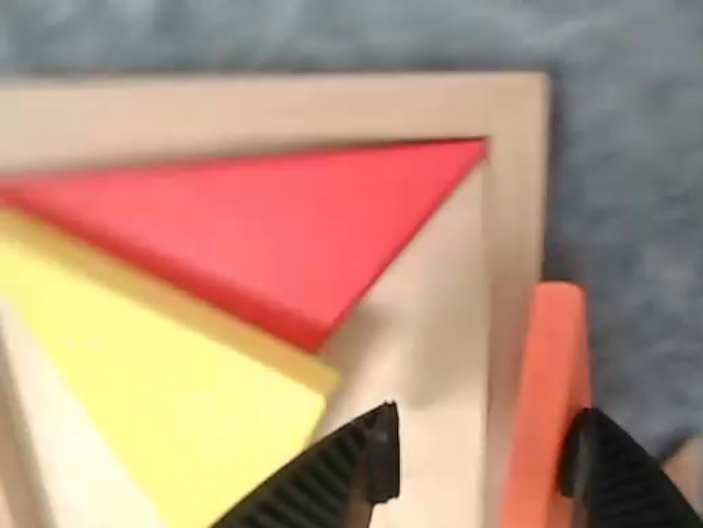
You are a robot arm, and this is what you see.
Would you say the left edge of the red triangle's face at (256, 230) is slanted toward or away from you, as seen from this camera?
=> away
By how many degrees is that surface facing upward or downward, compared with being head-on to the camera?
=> 13° down
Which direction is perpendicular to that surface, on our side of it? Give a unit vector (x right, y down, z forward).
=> x=-0.15, y=0.26, z=-0.95
